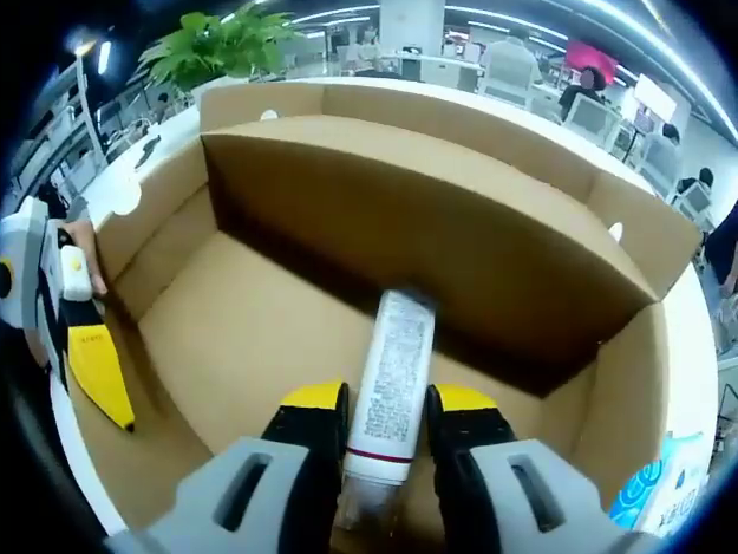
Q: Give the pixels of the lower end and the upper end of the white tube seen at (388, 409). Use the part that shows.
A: (360, 521) and (411, 292)
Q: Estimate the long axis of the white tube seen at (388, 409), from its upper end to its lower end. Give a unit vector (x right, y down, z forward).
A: (-0.23, 0.80, -0.56)
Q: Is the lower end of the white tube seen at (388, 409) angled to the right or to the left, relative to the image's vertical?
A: left
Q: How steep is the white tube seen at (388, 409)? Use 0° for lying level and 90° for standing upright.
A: 1 degree
